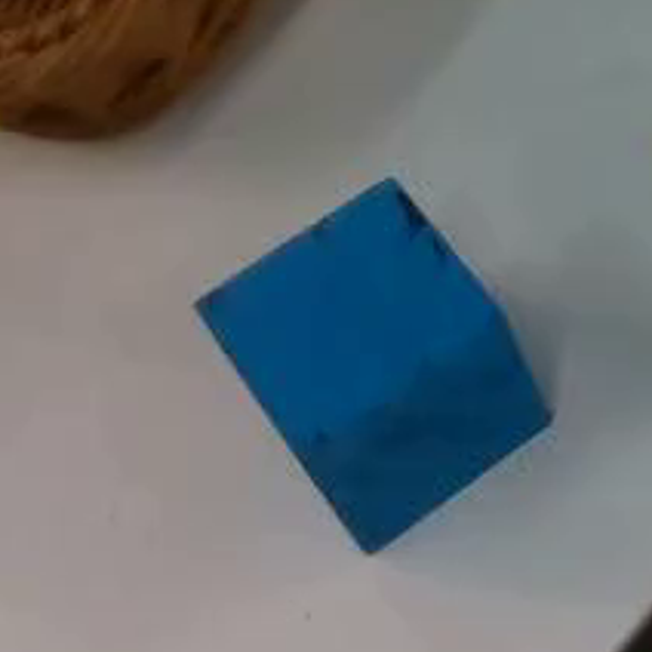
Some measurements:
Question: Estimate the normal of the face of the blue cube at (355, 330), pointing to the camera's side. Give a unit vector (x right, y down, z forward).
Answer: (-0.31, -0.50, -0.81)

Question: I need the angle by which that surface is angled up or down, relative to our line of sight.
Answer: Up by 32°.

